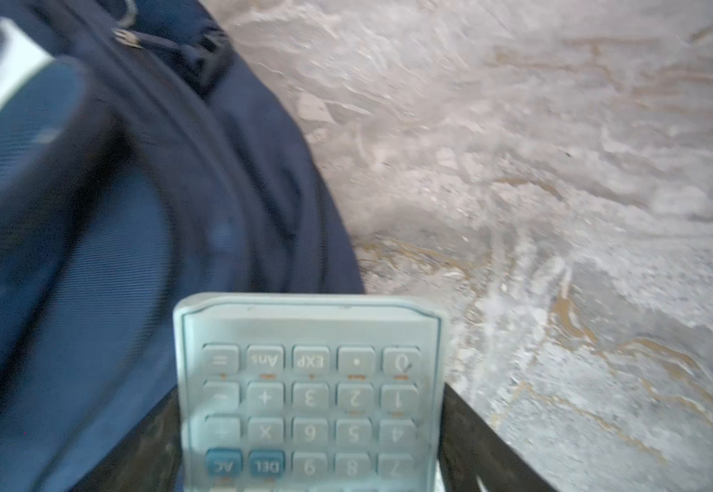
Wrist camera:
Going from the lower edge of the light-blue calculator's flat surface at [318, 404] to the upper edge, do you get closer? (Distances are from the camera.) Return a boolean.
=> True
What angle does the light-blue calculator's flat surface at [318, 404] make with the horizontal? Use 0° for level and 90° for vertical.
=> 20°
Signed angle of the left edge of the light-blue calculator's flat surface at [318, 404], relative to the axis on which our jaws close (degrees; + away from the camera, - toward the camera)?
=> 0
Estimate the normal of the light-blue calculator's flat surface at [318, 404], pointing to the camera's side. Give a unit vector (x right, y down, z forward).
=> (0.18, 0.13, -0.97)
